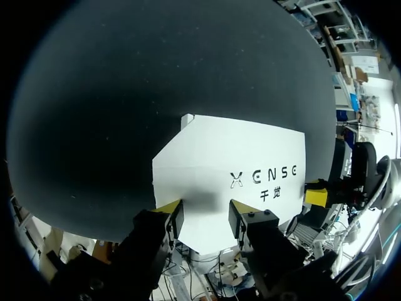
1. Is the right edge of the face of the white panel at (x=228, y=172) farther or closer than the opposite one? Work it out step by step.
Normal (right, down, forward): [0.28, -0.01, -0.96]
Result: farther
